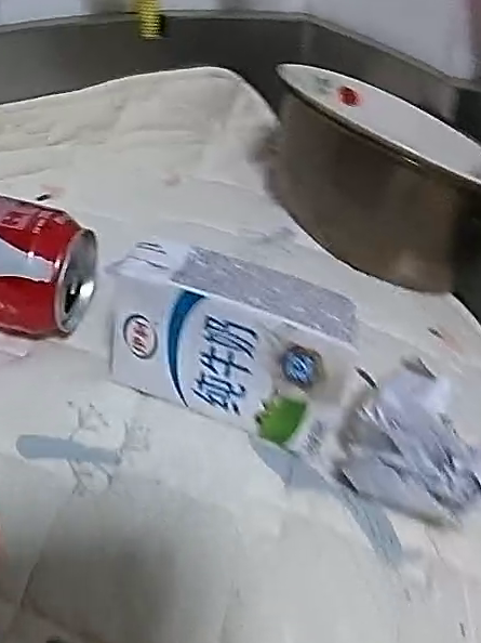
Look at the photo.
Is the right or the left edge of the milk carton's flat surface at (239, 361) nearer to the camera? Right.
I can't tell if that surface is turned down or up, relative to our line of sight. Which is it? Down.
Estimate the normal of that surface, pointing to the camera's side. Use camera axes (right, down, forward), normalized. (-0.25, 0.49, -0.83)
